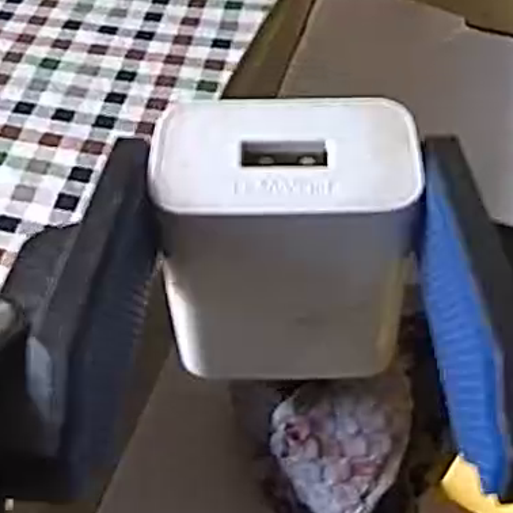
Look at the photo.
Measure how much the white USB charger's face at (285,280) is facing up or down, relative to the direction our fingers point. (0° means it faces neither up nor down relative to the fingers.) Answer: 18° down
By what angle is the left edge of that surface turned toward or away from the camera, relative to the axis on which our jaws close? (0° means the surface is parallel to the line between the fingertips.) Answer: 0°
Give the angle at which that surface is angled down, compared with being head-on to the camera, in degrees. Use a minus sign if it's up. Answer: 56
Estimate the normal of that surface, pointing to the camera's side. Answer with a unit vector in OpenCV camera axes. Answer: x=-0.02, y=0.81, z=-0.58
